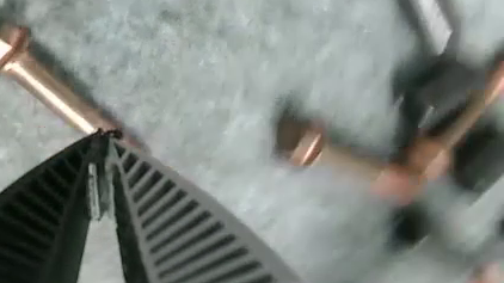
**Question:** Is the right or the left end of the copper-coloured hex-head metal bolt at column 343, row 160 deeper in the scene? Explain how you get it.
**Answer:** Ends: right column 419, row 192; left column 275, row 131
Axis, left to right (right, down, forward): (0.68, 0.27, 0.69)
Result: right

